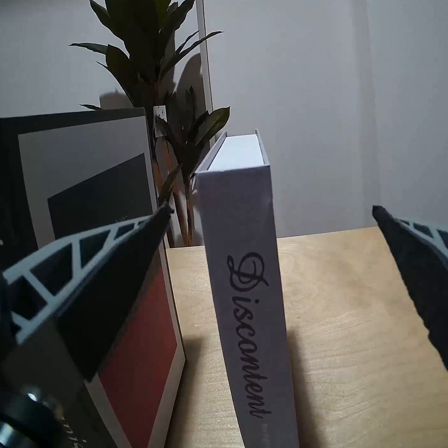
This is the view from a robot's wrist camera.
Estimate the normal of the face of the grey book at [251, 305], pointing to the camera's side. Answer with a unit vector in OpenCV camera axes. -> (-0.11, 0.38, -0.92)
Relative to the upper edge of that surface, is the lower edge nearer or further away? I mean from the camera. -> Further away.
